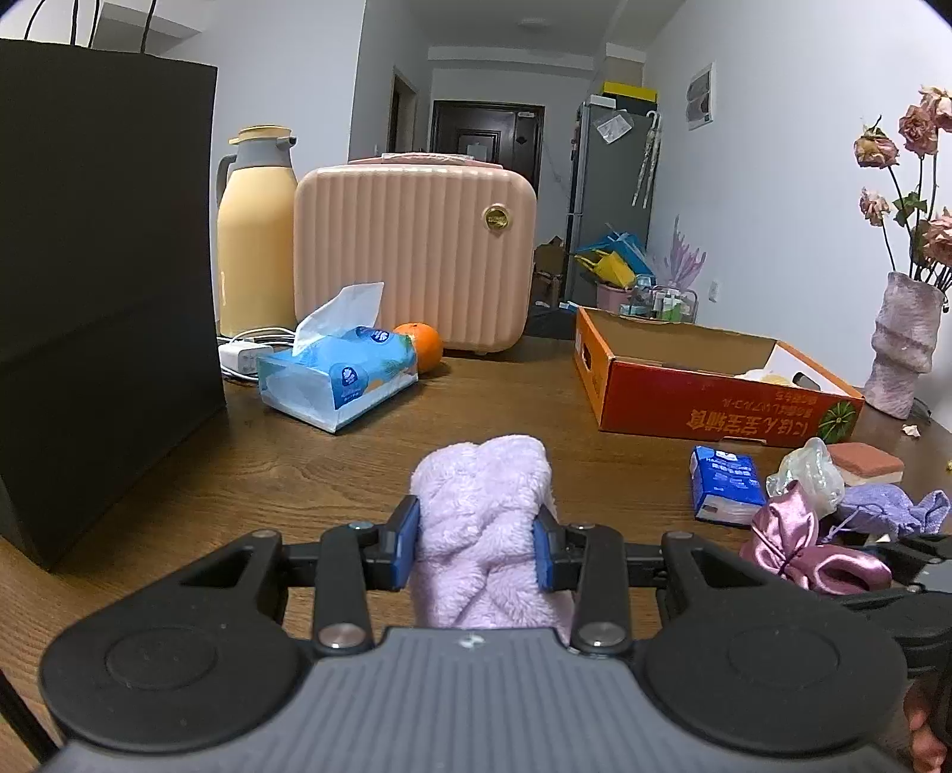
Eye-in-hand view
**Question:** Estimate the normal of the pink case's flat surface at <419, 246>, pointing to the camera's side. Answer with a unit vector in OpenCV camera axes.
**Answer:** [-0.05, 0.38, -0.92]

